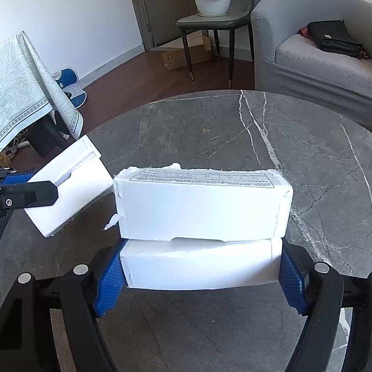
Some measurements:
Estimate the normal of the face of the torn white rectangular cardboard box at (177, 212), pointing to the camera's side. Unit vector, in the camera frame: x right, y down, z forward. x=-0.15, y=0.28, z=-0.95
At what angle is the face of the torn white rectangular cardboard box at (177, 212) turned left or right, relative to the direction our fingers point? 5 deg left.
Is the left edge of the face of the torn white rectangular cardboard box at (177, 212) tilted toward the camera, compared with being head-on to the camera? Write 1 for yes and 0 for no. 0
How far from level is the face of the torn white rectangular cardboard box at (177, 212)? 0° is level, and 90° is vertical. 51 deg.
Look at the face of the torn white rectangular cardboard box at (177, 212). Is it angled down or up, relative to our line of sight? Down.
